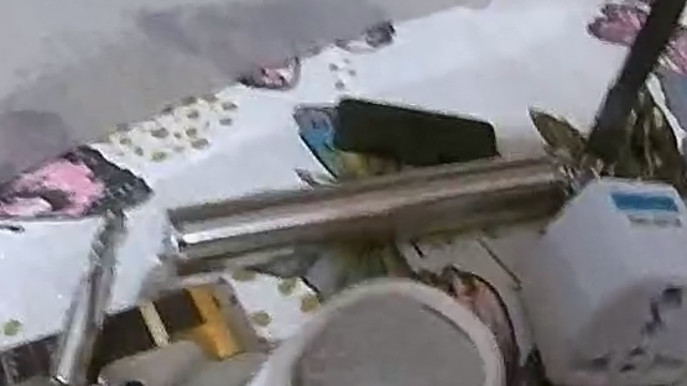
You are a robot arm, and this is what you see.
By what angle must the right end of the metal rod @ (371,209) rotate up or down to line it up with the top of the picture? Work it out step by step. Ends: right (576,180); left (167,240)
Result: Turn it 8 degrees down
